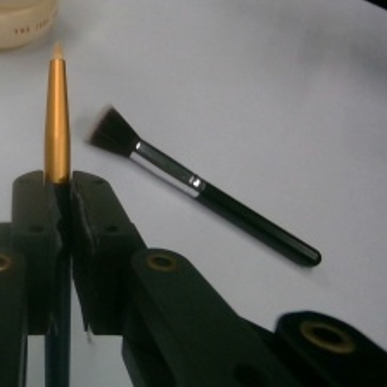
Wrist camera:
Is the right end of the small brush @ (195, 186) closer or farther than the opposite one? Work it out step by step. Ends: right (317, 264); left (97, 124)
Axis, left to right (right, down, forward): (0.80, 0.56, 0.22)
Result: farther
